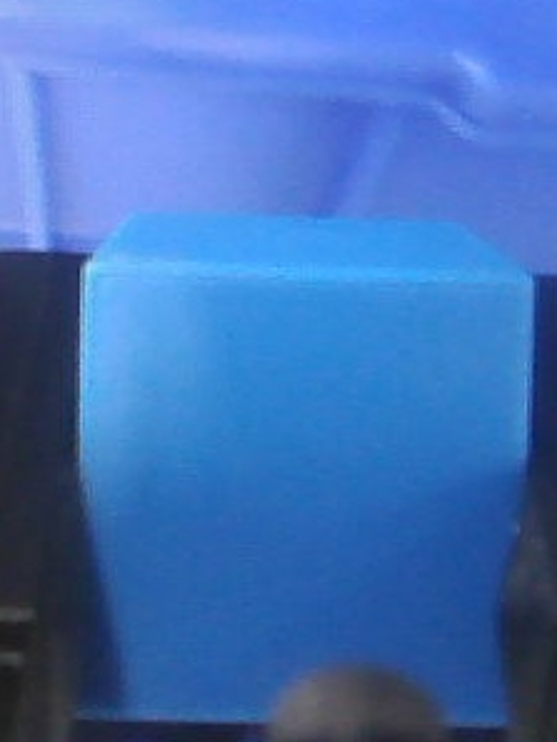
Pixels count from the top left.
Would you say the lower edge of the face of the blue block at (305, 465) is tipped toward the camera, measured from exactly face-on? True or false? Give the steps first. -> Normal (right, down, forward): (0.04, 0.32, -0.95)
Result: False.
